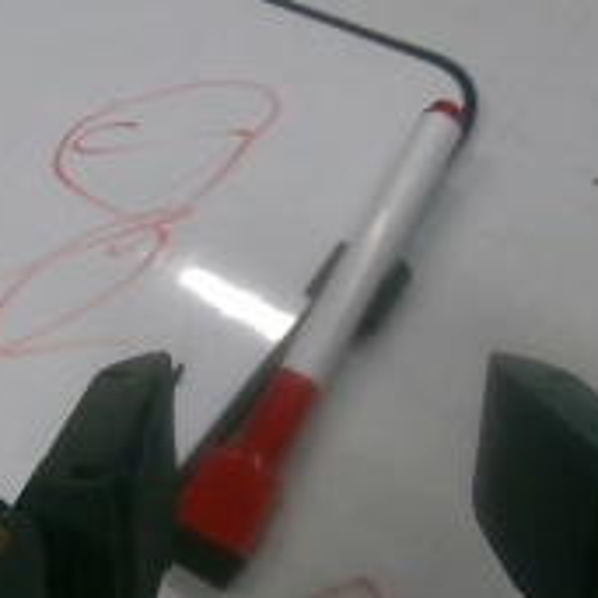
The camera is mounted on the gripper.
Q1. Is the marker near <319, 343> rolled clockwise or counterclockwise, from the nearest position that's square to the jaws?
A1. CW

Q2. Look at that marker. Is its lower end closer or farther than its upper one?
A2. Closer

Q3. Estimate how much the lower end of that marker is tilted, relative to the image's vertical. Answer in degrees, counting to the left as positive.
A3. 30

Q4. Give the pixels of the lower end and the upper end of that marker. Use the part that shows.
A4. <191, 569> and <454, 104>

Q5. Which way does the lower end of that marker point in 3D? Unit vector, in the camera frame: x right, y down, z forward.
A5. [-0.46, 0.77, -0.45]

